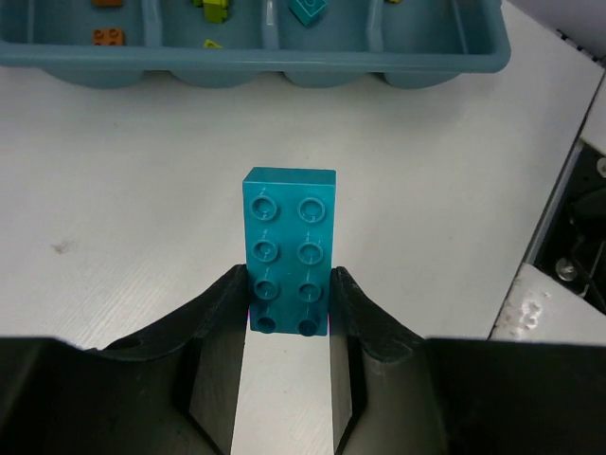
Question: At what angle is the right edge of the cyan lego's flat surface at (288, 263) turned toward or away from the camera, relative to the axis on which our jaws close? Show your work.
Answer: Normal (right, down, forward): [-0.06, 0.40, -0.91]
Line between the fingertips: [1.00, 0.00, 0.01]
Result: 4° toward

